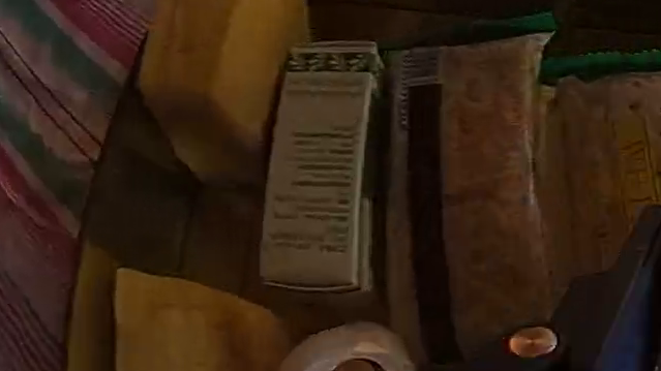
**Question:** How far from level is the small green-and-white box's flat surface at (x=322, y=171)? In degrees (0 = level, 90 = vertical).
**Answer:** 3°

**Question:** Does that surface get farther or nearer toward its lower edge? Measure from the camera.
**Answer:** nearer

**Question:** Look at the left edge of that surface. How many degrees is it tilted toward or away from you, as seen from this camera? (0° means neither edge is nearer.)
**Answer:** 23° away

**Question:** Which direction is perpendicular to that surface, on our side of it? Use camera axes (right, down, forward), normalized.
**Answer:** [-0.35, -0.33, -0.88]

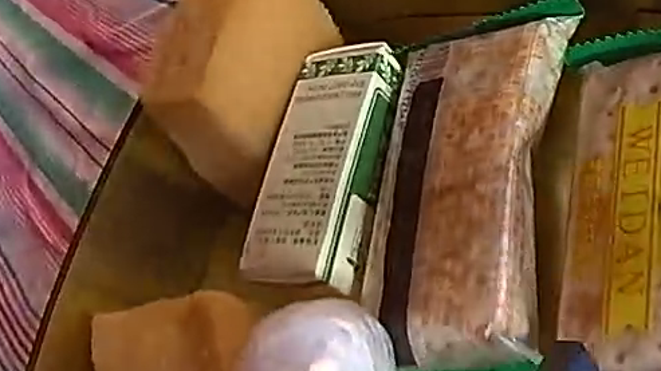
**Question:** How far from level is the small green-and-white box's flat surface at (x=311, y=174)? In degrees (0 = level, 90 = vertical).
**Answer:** 2°

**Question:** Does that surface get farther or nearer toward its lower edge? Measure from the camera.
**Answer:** nearer

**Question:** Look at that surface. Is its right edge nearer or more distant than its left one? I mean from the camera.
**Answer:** nearer

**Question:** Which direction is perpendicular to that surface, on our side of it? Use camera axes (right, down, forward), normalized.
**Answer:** [-0.57, -0.45, -0.69]

